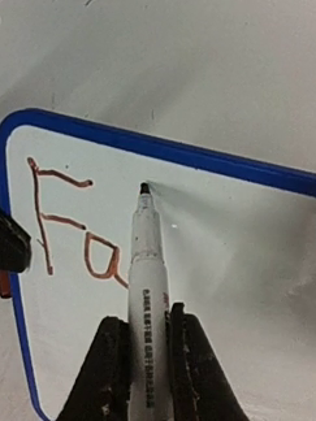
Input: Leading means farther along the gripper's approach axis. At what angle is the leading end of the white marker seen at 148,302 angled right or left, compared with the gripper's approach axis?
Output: 0 degrees.
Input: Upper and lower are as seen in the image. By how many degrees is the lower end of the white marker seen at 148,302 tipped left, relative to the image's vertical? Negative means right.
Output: -1
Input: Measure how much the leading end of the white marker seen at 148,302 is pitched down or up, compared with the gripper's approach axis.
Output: 7 degrees down.
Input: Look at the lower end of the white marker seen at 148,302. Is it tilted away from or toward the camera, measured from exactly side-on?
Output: Toward the camera.
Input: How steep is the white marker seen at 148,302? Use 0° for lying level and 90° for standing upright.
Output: 28 degrees.
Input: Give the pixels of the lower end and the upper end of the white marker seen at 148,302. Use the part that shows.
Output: 149,420 and 146,183
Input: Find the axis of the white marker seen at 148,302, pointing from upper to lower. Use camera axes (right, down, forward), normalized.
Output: x=0.03, y=0.53, z=-0.85
